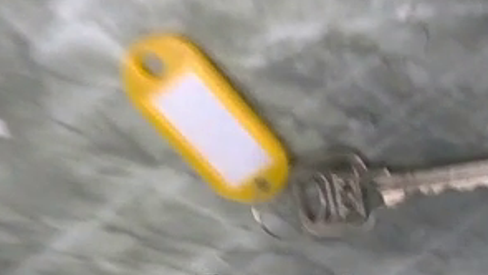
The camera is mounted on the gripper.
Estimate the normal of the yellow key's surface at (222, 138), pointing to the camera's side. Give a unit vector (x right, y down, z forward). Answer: [-0.16, 0.51, -0.85]
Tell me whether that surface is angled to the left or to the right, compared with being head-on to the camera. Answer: To the left
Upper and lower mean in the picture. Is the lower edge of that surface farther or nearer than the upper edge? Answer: Farther
